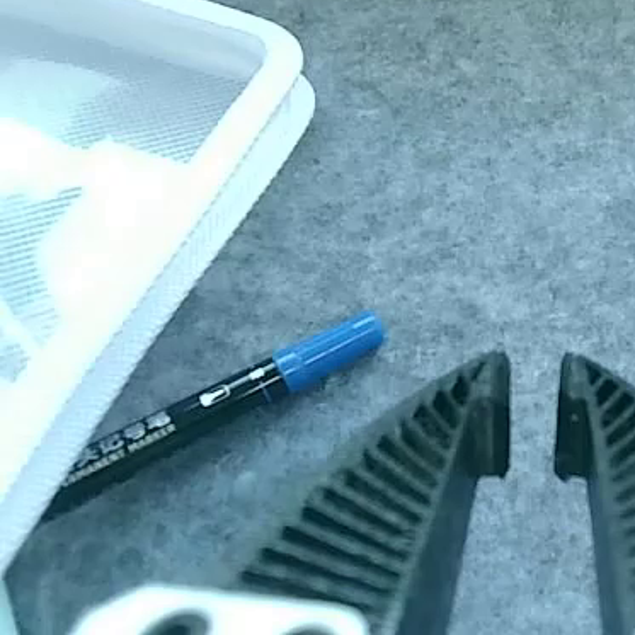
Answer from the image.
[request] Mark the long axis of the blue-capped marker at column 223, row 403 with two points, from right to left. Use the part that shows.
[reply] column 380, row 323 and column 35, row 499
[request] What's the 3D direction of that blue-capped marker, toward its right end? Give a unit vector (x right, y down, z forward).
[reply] (0.89, -0.45, -0.01)
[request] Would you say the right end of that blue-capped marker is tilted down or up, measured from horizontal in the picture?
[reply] up
